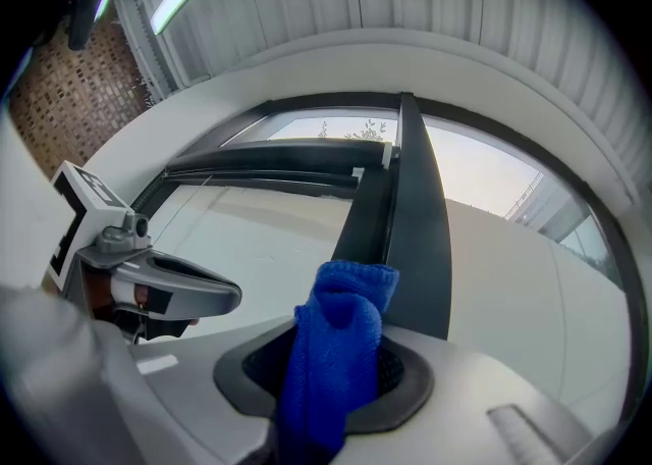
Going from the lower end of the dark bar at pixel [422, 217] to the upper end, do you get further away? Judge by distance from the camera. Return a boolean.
True
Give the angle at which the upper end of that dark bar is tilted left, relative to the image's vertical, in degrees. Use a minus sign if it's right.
3
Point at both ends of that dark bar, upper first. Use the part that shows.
[401, 95] and [415, 335]
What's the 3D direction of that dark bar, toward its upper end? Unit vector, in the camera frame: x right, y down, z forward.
(0.32, -0.79, 0.52)
